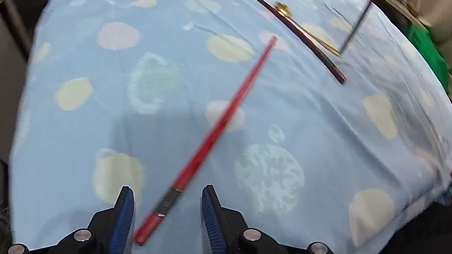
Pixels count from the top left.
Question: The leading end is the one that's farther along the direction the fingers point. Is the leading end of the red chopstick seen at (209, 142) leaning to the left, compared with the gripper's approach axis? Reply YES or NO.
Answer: NO

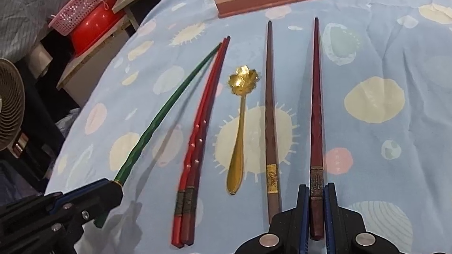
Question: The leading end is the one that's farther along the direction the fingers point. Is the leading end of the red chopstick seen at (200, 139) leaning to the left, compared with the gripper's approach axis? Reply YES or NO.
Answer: YES

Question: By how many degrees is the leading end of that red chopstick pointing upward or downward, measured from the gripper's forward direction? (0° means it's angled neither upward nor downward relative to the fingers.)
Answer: upward by 37°

